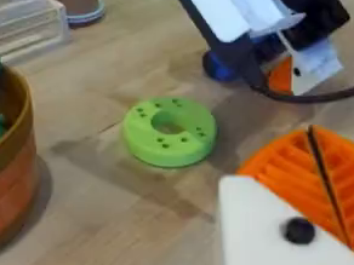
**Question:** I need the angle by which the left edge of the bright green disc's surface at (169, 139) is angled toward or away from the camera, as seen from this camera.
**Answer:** 2° toward

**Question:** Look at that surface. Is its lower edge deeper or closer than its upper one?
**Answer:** closer

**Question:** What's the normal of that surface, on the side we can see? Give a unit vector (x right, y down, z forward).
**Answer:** [0.03, -0.76, -0.65]

